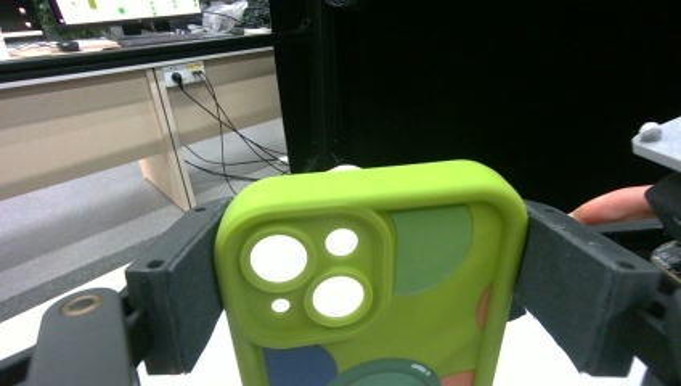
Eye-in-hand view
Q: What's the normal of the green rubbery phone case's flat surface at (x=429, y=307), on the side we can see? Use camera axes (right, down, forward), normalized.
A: [0.11, 0.32, -0.94]
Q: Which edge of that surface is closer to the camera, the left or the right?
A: Left.
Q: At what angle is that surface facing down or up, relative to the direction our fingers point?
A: 1° down.
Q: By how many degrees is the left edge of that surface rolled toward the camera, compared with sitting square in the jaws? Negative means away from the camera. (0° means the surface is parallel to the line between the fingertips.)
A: 6
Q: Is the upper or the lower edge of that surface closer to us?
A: Upper.
